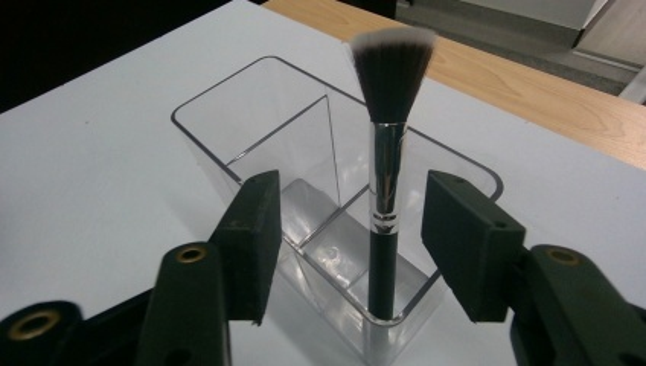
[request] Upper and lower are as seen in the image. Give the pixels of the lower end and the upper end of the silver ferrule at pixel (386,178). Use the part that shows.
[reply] (384,233) and (388,124)
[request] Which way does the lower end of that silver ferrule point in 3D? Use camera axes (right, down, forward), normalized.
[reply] x=0.05, y=0.90, z=0.43
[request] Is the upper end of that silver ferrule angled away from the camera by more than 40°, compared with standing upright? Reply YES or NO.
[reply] NO
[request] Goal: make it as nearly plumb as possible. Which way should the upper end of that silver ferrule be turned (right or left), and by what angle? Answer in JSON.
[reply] {"turn": "right", "degrees": 1}
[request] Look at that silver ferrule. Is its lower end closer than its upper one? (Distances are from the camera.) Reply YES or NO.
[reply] NO
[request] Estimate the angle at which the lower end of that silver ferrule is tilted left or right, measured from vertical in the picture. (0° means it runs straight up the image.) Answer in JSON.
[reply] {"direction": "left", "degrees": 2}
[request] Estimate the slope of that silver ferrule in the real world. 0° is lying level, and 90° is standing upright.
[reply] 63°
